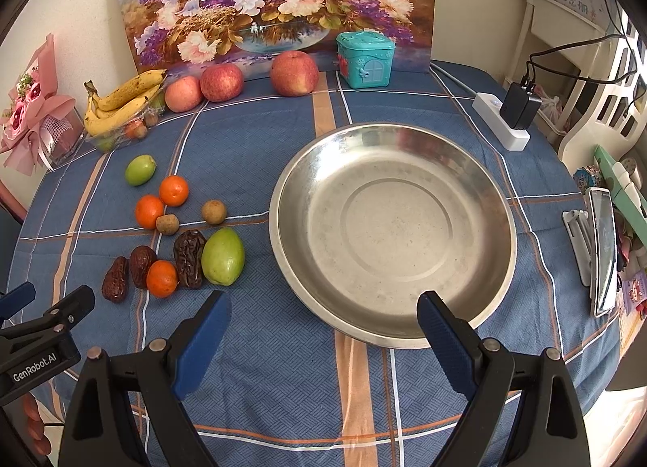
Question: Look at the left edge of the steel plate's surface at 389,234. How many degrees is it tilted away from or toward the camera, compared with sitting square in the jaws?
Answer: Away by 3°.

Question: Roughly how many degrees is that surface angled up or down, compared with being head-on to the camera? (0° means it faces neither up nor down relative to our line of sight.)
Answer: Up by 27°.

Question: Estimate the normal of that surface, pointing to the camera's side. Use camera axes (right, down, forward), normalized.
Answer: (-0.05, -0.45, -0.89)

